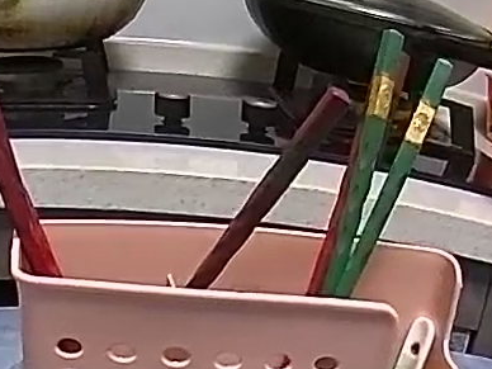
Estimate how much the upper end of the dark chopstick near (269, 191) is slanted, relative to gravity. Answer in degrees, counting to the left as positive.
-27
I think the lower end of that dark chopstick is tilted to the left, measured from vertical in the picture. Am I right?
Yes
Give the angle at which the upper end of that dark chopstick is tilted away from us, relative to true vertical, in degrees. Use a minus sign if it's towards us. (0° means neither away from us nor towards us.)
-4
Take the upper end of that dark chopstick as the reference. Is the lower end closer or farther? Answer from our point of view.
Farther
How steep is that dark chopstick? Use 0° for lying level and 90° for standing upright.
62 degrees
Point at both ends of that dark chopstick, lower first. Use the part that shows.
(192, 292) and (344, 91)
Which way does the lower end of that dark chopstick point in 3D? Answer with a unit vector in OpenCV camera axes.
[-0.55, 0.76, 0.34]
